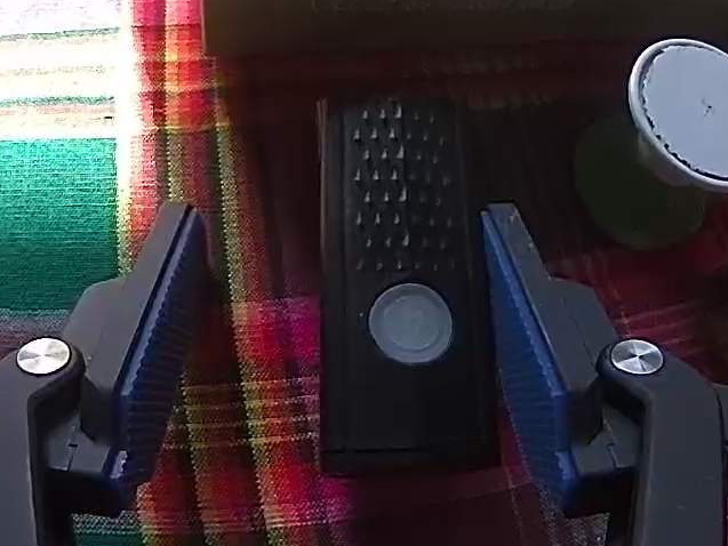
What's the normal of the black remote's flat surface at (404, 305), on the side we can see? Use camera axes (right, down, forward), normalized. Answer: [0.05, -0.30, -0.95]
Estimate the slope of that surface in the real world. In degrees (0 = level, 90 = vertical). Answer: 6 deg
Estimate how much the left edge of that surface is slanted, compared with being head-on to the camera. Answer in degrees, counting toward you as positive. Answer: 6
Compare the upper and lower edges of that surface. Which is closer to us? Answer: lower
